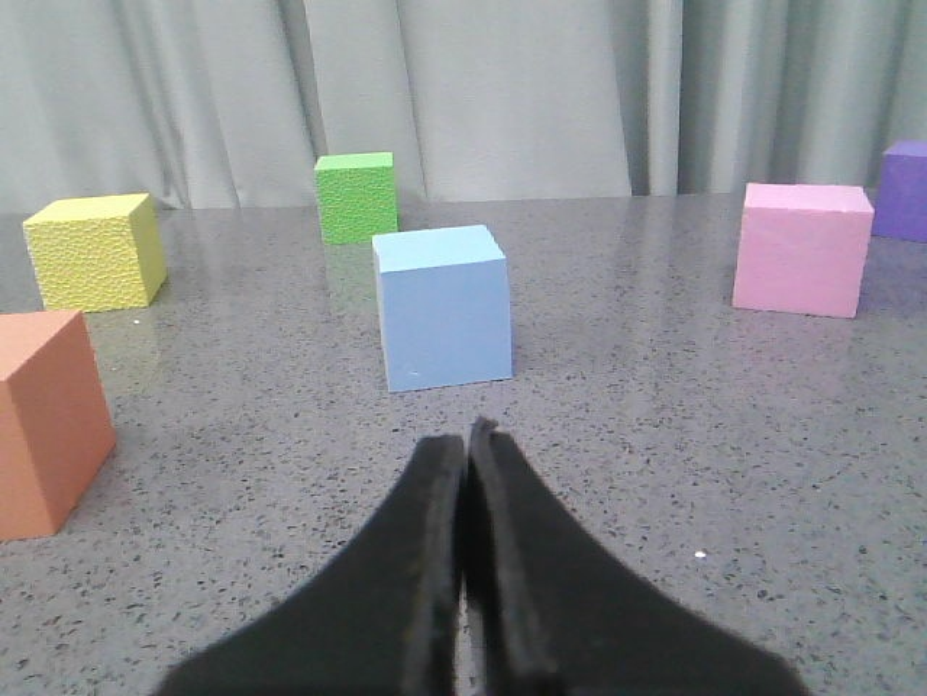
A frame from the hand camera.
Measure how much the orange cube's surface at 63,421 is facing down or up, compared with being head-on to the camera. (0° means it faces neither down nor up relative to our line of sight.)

Up by 6 degrees

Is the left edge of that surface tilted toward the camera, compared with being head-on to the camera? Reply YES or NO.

YES

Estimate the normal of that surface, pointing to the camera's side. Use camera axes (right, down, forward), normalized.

(1.00, -0.08, 0.06)

